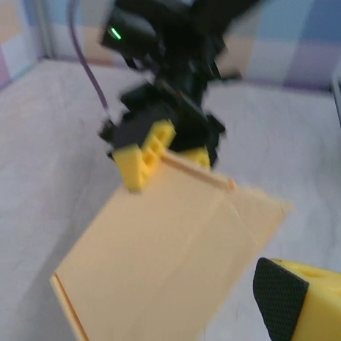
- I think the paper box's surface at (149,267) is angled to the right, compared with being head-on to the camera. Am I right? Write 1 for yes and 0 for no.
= 0
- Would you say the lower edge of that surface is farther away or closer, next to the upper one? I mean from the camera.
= closer
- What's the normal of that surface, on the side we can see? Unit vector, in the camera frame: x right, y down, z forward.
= x=-0.51, y=-0.49, z=-0.71
